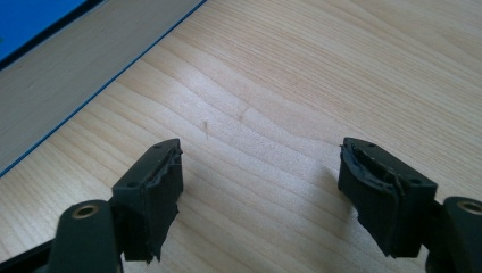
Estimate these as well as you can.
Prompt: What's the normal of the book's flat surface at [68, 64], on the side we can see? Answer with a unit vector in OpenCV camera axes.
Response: (0.83, 0.49, -0.26)

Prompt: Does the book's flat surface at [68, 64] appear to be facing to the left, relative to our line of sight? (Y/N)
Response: N

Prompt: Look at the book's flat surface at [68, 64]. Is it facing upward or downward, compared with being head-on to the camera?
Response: Downward.

